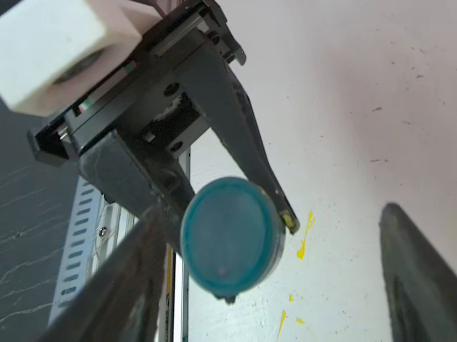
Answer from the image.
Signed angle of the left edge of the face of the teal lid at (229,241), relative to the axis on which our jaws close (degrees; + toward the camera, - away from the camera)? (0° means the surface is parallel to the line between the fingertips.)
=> -8
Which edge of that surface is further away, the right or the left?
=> the left edge
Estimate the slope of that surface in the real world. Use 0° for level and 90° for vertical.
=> 14°
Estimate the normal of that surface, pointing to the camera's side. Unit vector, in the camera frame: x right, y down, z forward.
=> (-0.24, -0.17, -0.95)
